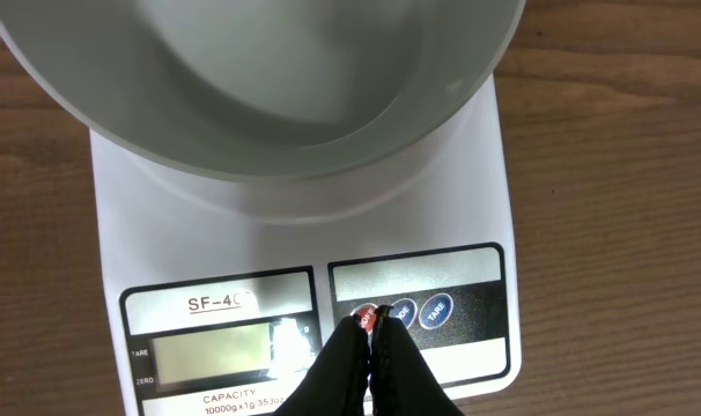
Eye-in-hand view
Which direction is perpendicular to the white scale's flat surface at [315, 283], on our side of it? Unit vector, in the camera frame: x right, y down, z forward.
[0.06, 0.04, -1.00]
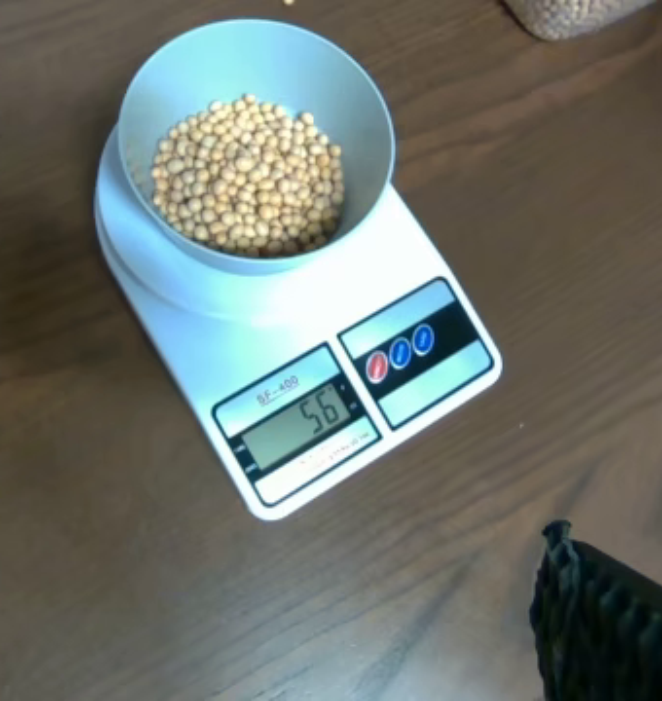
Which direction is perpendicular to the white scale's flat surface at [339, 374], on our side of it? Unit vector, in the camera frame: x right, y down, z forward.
[0.26, -0.17, -0.95]
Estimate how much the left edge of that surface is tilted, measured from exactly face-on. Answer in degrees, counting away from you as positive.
-16
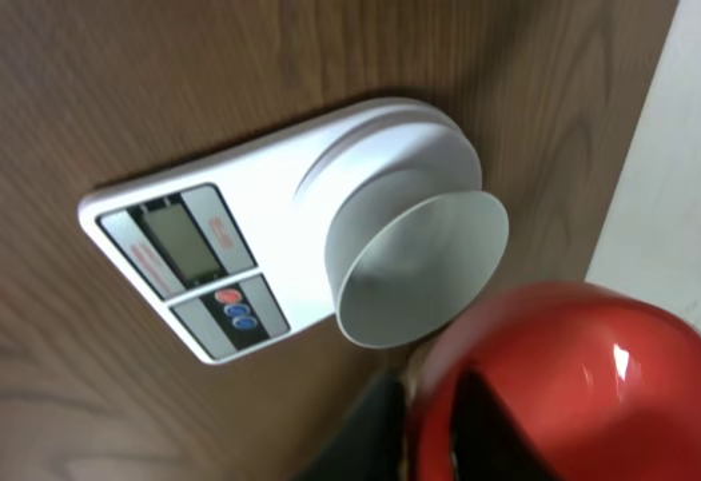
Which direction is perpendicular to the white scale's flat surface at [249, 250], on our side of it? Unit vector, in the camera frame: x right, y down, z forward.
[0.29, 0.67, -0.69]
